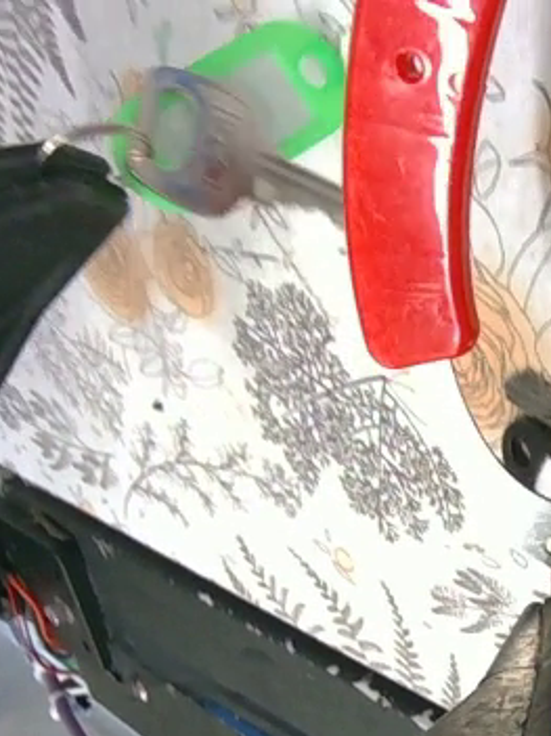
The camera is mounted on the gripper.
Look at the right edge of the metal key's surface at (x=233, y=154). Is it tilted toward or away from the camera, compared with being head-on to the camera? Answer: toward the camera
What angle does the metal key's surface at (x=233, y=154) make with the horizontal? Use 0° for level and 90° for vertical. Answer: 3 degrees
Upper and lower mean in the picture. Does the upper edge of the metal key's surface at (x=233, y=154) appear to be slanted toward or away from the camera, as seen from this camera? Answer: toward the camera
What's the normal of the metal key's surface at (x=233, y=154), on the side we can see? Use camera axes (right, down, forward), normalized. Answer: (-0.77, 0.35, -0.53)
